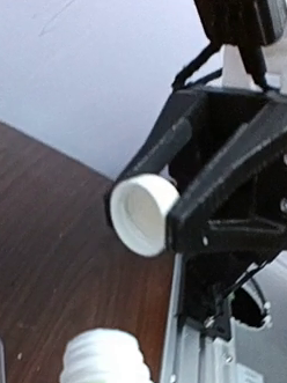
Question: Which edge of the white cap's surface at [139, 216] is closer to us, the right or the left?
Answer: right

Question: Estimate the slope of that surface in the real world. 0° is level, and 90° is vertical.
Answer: 68 degrees

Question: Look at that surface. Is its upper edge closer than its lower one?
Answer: yep

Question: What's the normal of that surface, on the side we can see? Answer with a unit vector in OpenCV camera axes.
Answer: x=-0.70, y=0.34, z=-0.62

